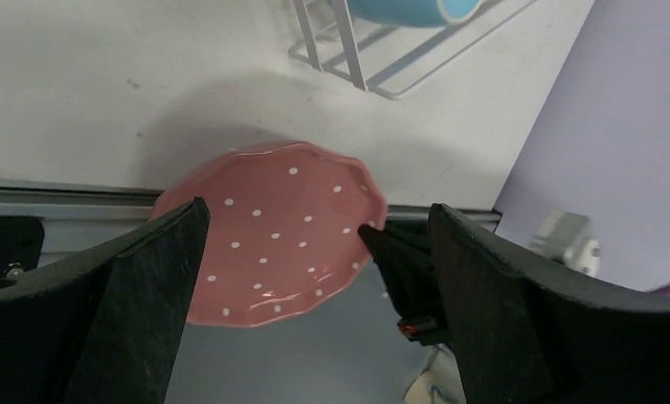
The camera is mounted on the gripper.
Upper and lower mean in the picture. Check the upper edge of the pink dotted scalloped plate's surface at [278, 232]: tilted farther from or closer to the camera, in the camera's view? Closer to the camera.
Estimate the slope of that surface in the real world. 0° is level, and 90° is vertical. 18°.
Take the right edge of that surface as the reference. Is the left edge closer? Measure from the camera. Yes.
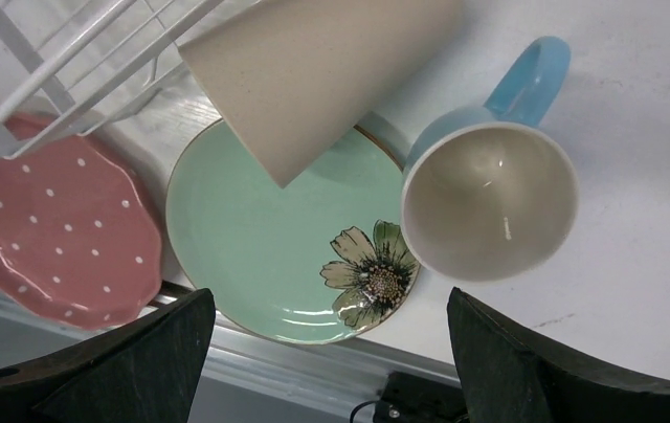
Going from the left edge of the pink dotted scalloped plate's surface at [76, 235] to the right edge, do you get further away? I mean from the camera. No.
